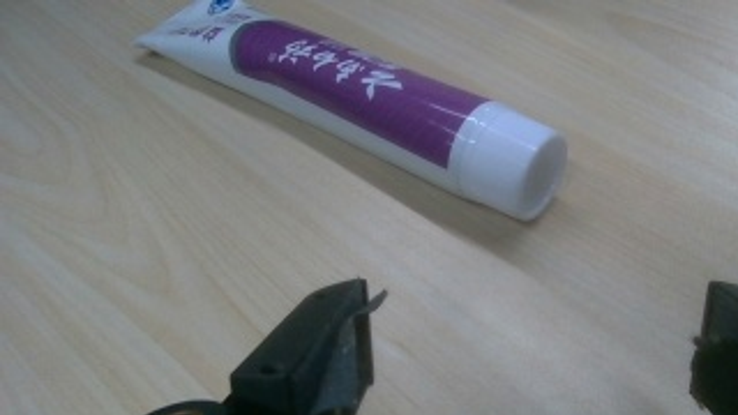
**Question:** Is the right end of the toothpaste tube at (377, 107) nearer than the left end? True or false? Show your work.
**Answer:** Ends: right (559, 183); left (145, 9)
Axis, left to right (right, down, forward): [0.68, 0.37, -0.63]
Result: True.

